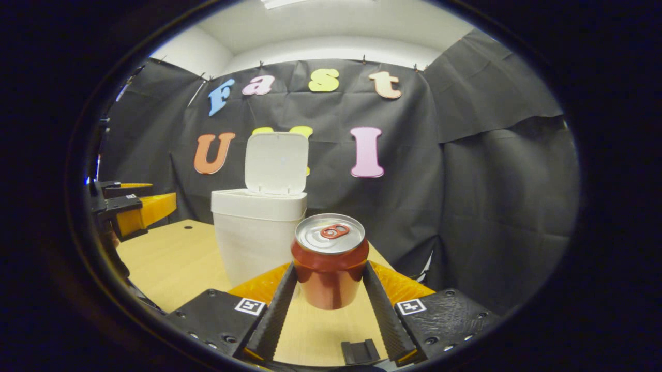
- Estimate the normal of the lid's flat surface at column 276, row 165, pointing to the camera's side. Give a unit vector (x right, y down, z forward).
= [0.07, 0.10, -0.99]
